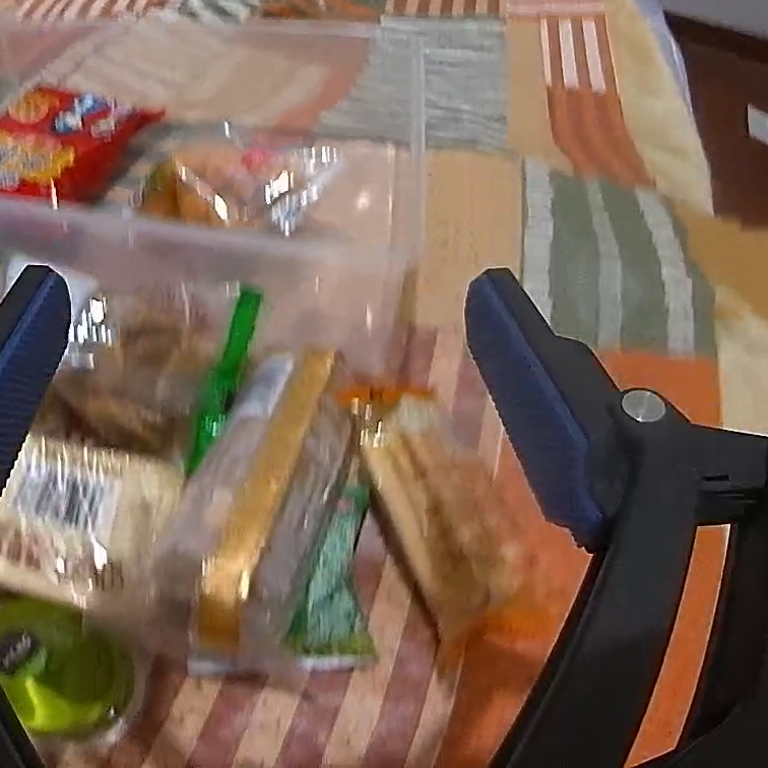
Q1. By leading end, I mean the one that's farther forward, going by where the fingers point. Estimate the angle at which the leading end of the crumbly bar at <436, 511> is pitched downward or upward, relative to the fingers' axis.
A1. 29 deg upward

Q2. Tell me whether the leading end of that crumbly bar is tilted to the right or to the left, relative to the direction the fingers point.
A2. to the left

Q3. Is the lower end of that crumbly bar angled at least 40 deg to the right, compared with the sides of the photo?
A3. nope

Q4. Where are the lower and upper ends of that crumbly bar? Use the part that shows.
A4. <491, 645> and <380, 373>

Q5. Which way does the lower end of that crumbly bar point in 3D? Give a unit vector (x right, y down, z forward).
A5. x=0.36, y=0.88, z=-0.31

